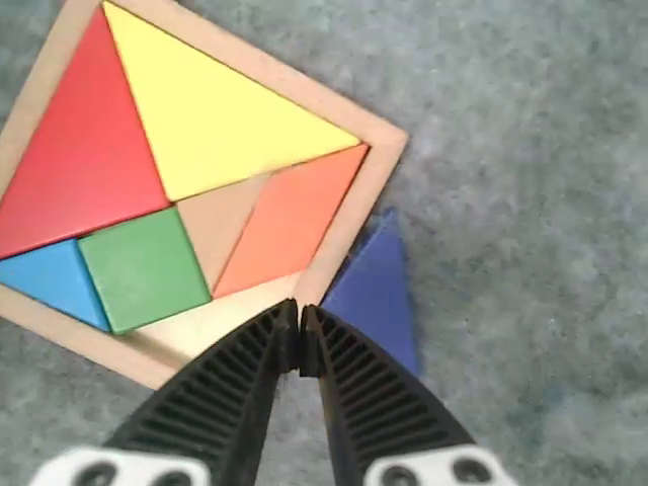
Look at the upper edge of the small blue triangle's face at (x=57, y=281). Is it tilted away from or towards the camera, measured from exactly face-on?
Towards.
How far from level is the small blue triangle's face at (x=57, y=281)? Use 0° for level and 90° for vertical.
4°.
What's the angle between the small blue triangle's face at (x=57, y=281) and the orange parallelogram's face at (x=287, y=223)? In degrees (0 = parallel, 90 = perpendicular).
2°.
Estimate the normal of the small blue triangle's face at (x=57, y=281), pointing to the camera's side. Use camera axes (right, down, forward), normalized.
[0.00, 0.10, -0.99]
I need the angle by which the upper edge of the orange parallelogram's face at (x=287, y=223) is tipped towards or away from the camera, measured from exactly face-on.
2° towards.
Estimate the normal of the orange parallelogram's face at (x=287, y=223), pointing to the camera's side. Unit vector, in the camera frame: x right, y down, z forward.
[0.03, 0.08, -1.00]
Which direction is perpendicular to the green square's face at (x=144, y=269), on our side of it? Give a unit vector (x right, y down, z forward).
[0.02, 0.08, -1.00]
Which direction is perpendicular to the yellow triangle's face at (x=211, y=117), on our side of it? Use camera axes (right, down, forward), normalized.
[0.02, 0.06, -1.00]
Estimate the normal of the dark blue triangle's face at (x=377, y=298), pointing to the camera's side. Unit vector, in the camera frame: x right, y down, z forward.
[0.01, 0.07, -1.00]
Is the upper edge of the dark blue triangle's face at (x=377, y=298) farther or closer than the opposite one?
Closer.
